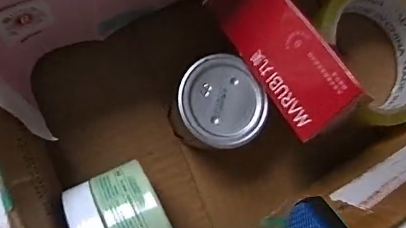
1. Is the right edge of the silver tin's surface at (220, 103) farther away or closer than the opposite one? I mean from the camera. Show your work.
Normal (right, down, forward): x=0.20, y=-0.15, z=-0.97
Result: Farther away.
